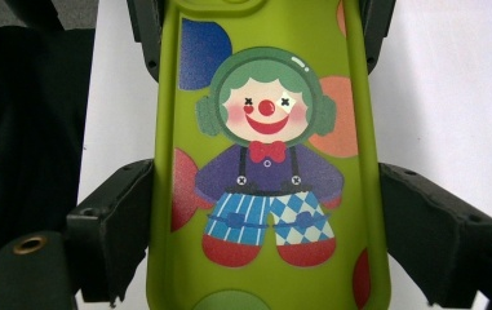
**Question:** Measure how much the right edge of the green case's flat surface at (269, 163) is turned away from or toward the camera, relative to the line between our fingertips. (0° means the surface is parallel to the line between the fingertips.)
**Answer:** 0 degrees

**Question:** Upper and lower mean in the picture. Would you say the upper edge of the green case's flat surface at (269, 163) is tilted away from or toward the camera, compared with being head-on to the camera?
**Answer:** Away

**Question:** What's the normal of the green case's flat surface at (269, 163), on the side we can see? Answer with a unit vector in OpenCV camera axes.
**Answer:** (0.03, -0.21, -0.98)

